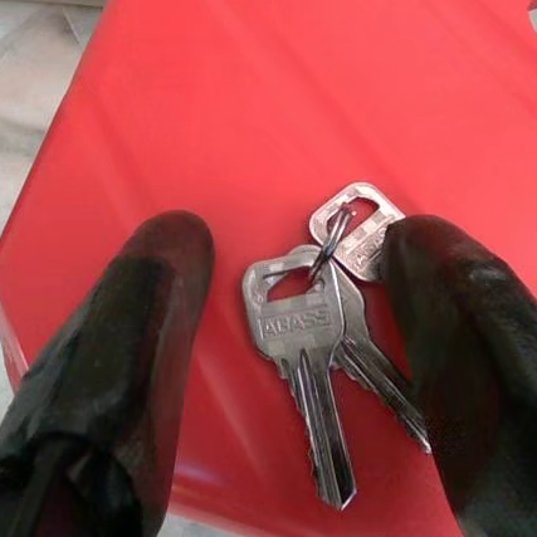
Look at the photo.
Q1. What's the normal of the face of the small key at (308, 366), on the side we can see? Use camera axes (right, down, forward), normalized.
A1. x=-0.07, y=-0.34, z=-0.94

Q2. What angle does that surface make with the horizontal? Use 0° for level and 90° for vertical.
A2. 3°.

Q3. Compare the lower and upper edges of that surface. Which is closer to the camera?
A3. Lower.

